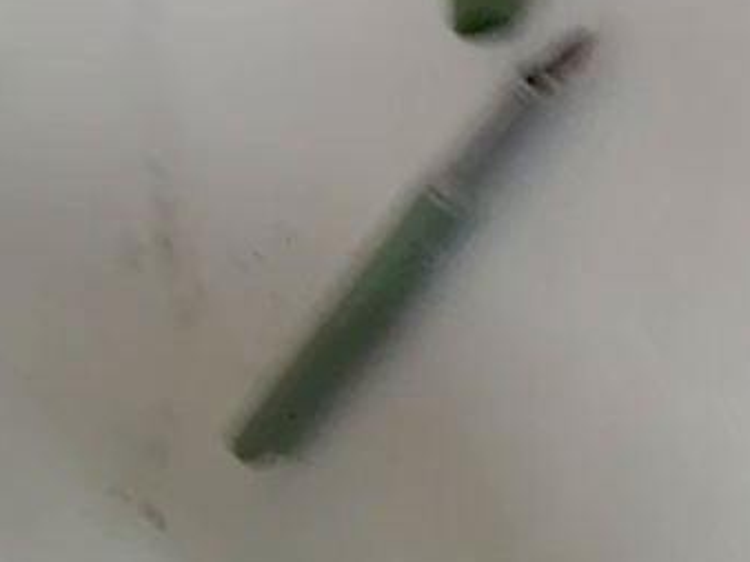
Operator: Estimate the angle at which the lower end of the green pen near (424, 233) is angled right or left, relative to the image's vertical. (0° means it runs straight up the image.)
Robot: 37° left.
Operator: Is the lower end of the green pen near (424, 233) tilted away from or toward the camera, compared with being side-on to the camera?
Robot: Away.
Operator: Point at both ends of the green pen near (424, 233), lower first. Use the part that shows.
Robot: (250, 465) and (581, 25)
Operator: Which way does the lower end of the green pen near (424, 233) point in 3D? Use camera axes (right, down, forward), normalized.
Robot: (-0.46, 0.63, 0.62)
